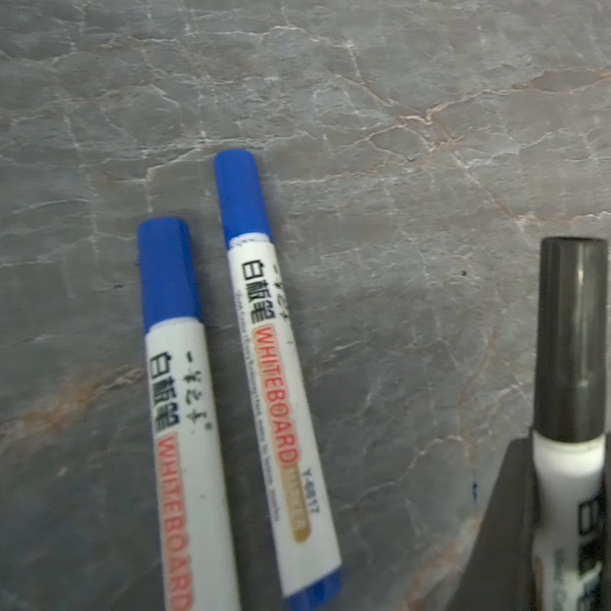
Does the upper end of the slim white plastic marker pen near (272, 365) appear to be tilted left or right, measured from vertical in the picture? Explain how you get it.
Ends: upper (231, 149); lower (318, 607)
Result: left
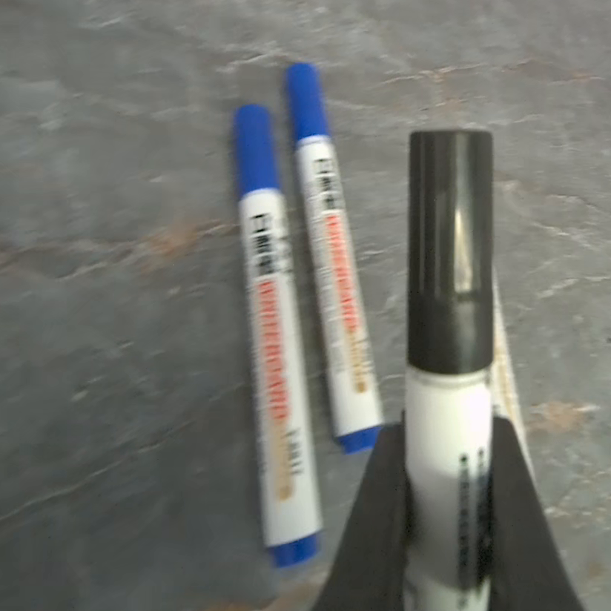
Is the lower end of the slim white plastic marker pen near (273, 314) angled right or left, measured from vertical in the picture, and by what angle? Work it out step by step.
Ends: lower (296, 564); upper (254, 105)
Result: 5° right
